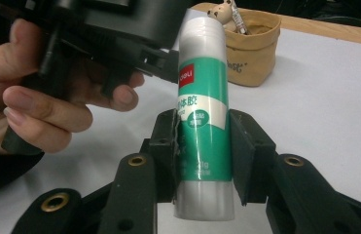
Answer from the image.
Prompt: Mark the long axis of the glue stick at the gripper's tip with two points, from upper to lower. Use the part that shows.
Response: (202, 17) and (205, 220)

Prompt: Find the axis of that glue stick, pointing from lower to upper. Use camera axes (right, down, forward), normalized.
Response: (0.02, -0.94, 0.34)

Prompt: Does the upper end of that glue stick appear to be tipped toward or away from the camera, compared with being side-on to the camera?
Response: Away from the camera

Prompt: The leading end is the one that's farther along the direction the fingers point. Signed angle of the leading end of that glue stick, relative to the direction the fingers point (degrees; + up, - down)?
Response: 52

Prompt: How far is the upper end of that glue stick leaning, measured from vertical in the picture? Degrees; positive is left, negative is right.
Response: 1

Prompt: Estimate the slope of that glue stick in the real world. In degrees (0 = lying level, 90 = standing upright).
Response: 24°

